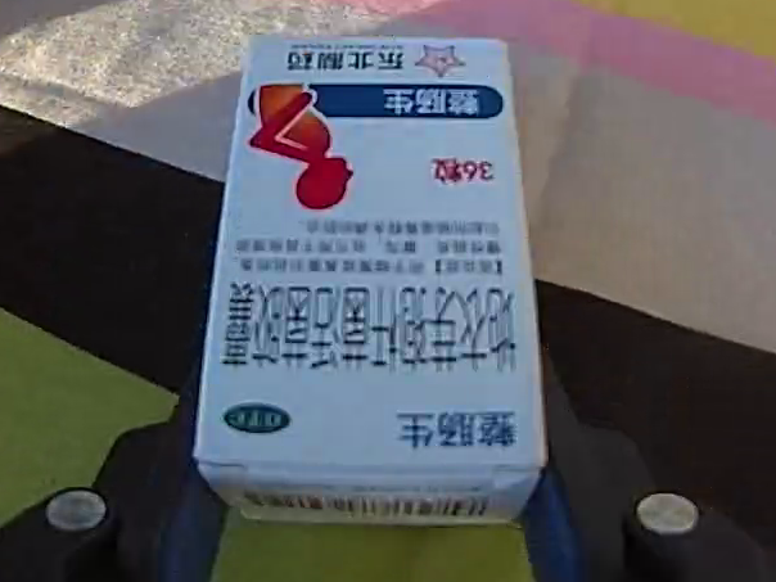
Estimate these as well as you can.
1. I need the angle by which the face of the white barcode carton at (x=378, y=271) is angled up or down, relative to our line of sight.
26° up
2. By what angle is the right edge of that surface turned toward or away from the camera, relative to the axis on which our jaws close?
1° toward
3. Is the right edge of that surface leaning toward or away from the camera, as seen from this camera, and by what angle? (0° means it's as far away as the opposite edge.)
1° toward
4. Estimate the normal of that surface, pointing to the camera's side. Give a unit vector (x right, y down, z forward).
(0.00, -0.41, -0.91)
